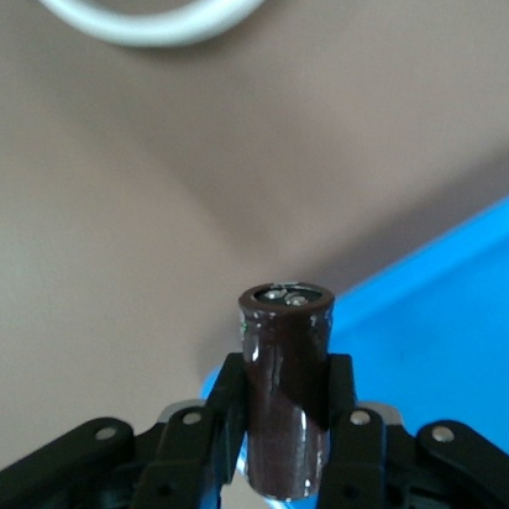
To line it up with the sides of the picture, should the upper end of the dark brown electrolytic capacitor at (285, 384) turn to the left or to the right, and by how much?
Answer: Turn it to the right by 1°
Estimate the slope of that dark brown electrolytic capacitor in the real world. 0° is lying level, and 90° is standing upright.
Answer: 9°
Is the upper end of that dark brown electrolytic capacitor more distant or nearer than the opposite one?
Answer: Nearer
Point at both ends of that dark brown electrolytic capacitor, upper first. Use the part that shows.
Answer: (283, 283) and (287, 499)
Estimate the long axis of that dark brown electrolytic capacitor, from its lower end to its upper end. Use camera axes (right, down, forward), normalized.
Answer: x=-0.03, y=-0.98, z=-0.22
